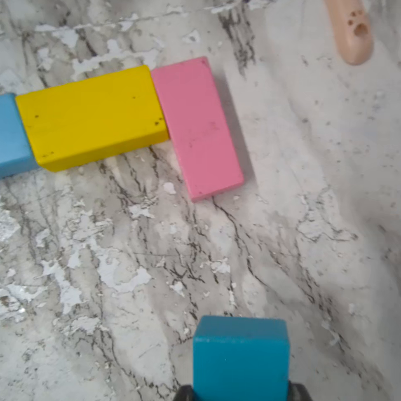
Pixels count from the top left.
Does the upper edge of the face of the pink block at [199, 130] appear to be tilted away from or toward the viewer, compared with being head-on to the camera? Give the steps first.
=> Normal (right, down, forward): [0.05, -0.14, -0.99]
Result: away
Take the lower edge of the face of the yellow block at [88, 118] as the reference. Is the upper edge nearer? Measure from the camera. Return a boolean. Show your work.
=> Normal (right, down, forward): [0.04, -0.14, -0.99]
Result: false
